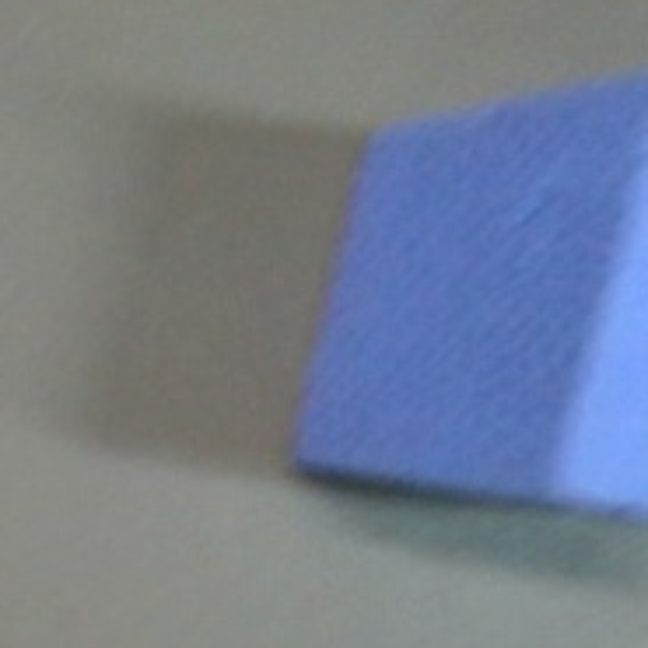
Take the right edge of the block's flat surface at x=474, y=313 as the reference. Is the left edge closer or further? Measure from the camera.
Further.
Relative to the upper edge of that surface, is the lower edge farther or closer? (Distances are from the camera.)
Closer.
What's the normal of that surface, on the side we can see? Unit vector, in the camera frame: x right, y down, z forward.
(-0.81, -0.16, -0.56)
